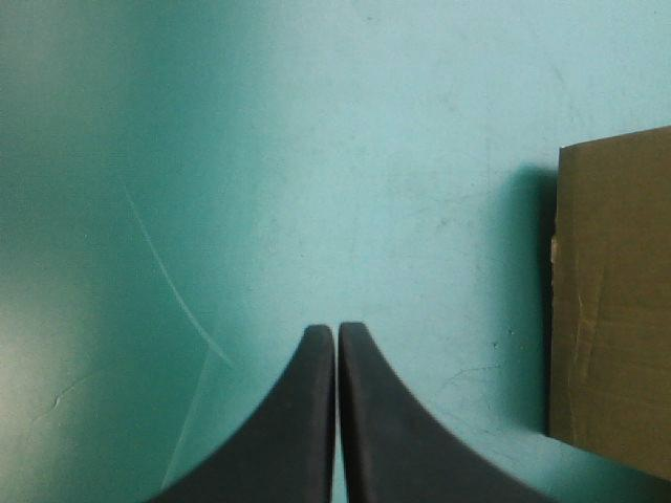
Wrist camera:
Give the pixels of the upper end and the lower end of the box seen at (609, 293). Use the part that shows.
(616, 130) and (602, 466)
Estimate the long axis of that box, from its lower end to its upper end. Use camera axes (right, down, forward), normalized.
x=0.06, y=-1.00, z=0.00
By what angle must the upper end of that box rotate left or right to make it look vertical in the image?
Turn it left by 2 deg
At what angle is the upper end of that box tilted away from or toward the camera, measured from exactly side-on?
Toward by 3 deg
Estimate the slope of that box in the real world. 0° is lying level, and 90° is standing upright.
9 deg
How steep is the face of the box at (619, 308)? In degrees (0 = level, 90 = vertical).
82 deg
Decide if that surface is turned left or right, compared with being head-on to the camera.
Left
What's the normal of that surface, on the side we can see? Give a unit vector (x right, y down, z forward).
x=-0.93, y=-0.06, z=-0.37
